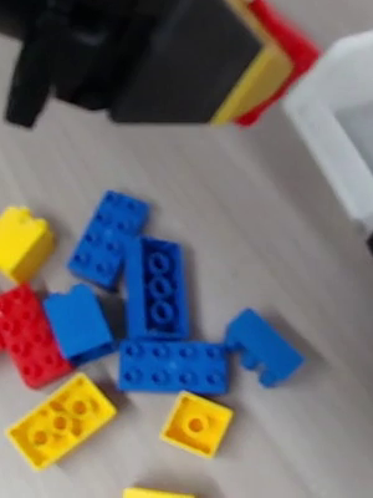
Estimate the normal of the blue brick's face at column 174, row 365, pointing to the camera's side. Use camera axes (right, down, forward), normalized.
[-0.01, -0.37, -0.93]
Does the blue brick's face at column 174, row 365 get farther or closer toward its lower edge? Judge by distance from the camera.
closer
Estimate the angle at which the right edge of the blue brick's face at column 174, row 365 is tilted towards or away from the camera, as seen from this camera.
2° towards the camera
